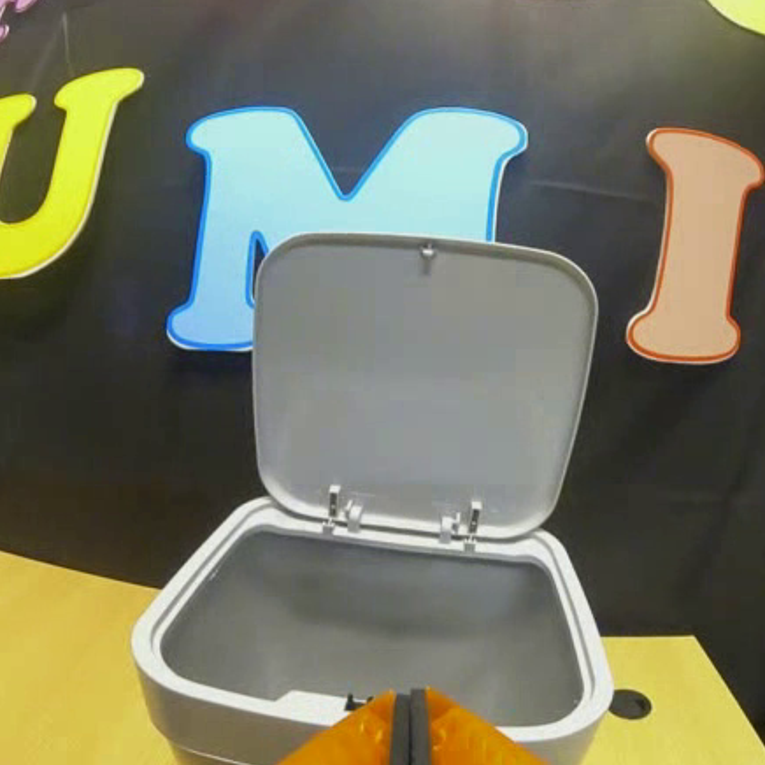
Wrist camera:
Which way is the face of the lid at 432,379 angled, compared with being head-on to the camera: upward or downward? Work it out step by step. Normal (right, down, forward): (-0.15, 0.29, -0.94)
Result: Down.
